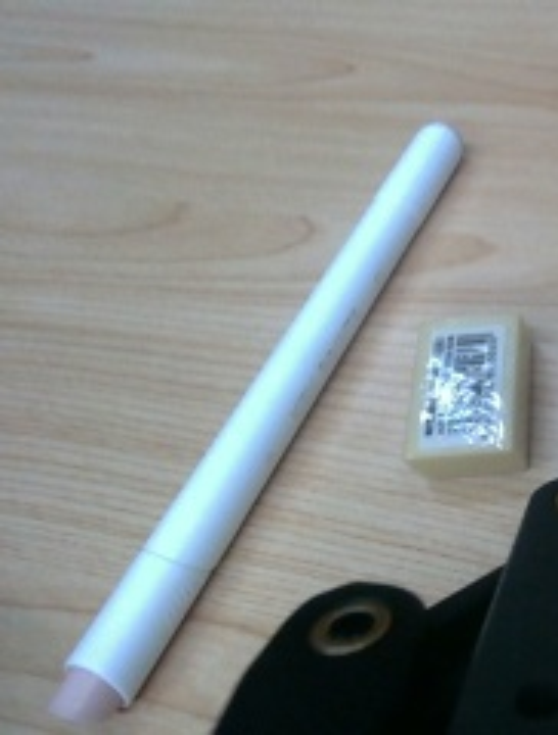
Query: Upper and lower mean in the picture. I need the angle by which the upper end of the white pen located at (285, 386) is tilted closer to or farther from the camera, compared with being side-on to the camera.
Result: 14 deg farther.
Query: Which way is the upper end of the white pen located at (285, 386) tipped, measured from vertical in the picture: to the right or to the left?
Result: Right.
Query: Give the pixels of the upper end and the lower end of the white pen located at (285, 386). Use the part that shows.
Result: (448, 128) and (74, 719)
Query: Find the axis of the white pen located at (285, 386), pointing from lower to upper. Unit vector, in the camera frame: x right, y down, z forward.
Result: x=0.48, y=-0.85, z=0.22
